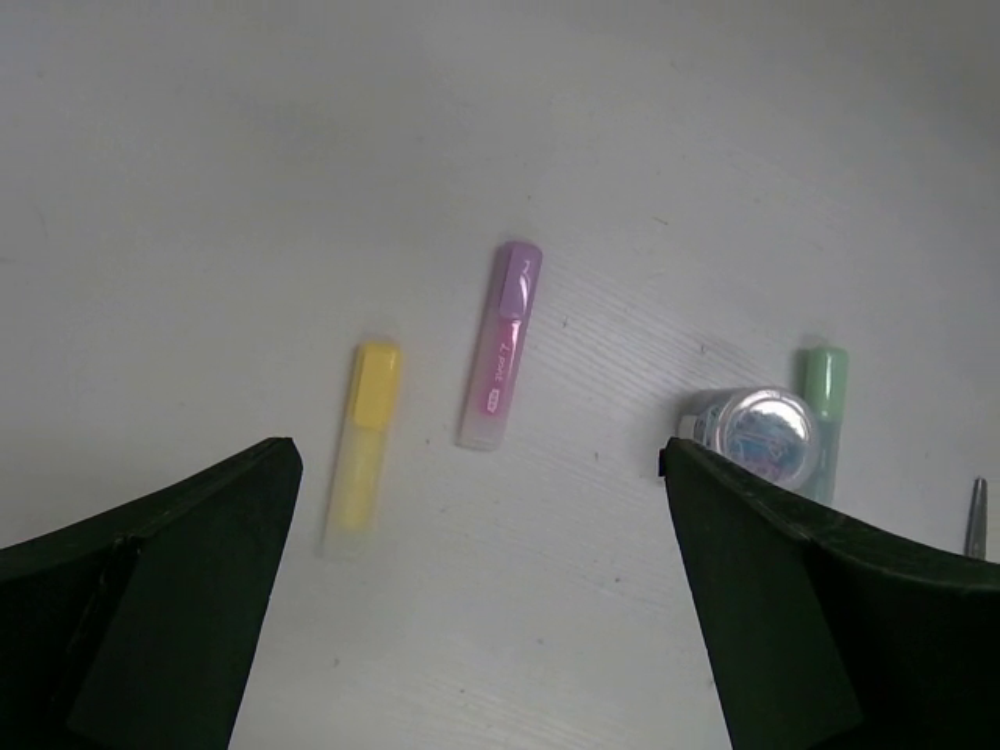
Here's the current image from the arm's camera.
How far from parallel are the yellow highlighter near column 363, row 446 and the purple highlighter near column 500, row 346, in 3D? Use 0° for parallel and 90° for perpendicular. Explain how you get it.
Ends: upper column 382, row 340; lower column 344, row 557
Axis, lower to upper (right, down, forward): (0.18, -0.98, 0.01)
Other ends: upper column 523, row 242; lower column 477, row 449
Other axis, lower to upper: (0.21, -0.97, 0.06)
Result: 4°

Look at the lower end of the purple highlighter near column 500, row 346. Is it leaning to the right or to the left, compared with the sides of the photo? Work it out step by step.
Ends: lower column 477, row 449; upper column 523, row 242
Result: Left

